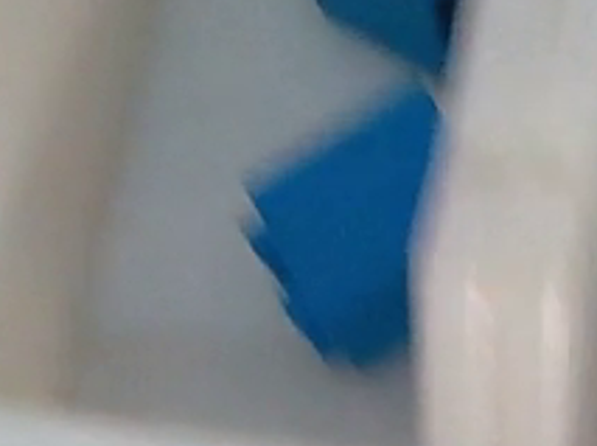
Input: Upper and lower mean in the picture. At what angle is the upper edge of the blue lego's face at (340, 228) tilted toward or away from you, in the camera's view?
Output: 26 degrees away
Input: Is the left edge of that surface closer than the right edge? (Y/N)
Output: N
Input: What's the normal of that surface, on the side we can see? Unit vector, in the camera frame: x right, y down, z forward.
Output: x=-0.33, y=-0.43, z=-0.84
